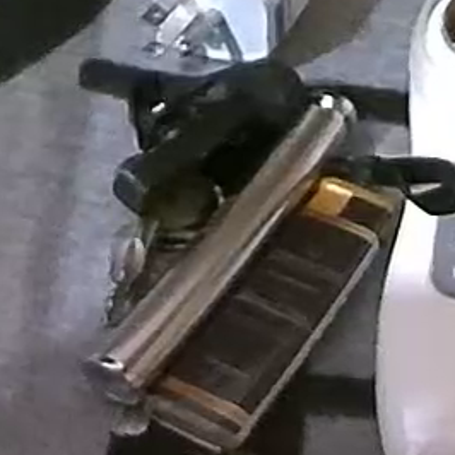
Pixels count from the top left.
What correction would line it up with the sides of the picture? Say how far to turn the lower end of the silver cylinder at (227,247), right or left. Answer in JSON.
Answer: {"turn": "right", "degrees": 40}
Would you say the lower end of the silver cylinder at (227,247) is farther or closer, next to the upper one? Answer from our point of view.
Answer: closer
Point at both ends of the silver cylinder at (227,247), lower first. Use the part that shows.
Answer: (102,388) and (344,99)
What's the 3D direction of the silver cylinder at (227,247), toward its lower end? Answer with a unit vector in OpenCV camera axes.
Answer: x=-0.52, y=0.68, z=-0.51
